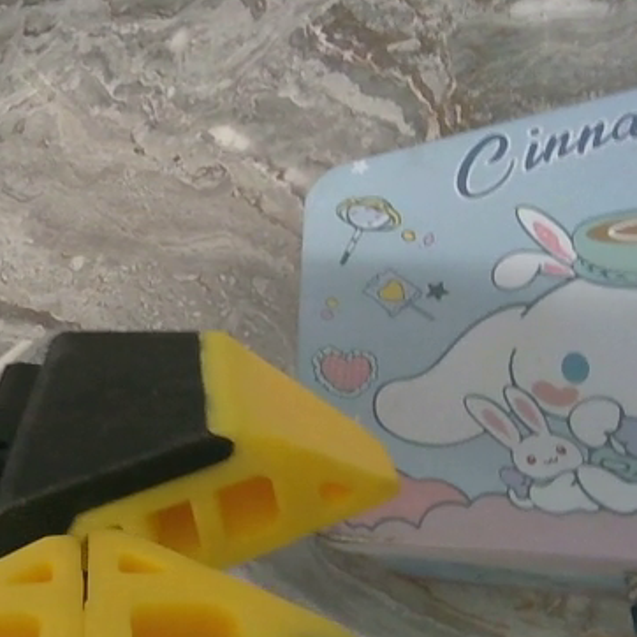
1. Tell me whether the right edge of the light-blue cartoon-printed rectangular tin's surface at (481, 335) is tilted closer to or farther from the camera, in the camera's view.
Closer to the camera
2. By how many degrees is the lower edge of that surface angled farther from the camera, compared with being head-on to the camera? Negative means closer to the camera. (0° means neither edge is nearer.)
-24
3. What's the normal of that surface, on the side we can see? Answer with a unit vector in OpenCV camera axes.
(-0.34, -0.42, -0.84)
